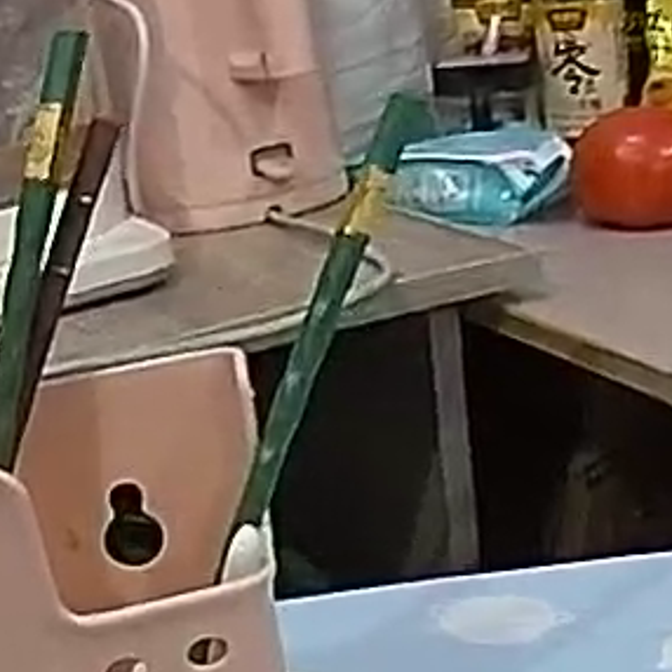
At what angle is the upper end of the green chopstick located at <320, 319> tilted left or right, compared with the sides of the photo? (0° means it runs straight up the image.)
20° right
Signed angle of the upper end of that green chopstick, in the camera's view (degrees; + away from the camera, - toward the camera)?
4
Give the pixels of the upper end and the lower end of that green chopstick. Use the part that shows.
<407, 93> and <238, 550>
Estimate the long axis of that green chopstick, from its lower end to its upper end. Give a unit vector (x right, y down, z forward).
[0.33, -0.94, 0.07]
